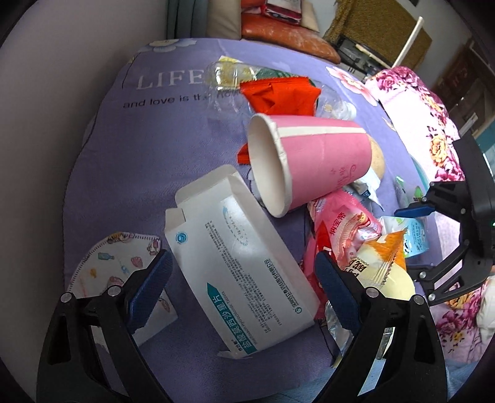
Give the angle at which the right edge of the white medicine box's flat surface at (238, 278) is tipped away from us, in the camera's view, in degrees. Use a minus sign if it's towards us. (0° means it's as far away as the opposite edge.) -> -7
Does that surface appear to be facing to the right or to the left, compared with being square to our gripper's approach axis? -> To the left
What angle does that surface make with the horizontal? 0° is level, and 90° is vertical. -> 18°
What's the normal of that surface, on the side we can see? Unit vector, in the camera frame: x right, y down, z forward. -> [-0.08, -0.34, -0.94]
